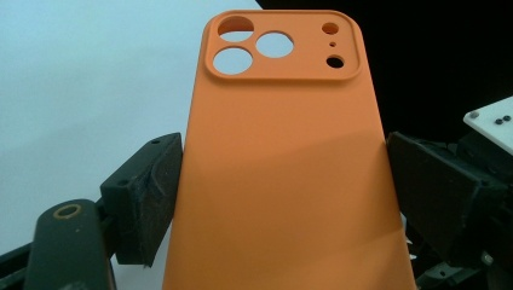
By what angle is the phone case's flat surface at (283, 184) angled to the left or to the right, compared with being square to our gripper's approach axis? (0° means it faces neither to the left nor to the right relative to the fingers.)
0 degrees
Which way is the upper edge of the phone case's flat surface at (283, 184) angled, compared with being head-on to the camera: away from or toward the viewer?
away
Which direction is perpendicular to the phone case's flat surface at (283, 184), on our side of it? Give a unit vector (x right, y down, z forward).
[0.00, -0.34, -0.94]
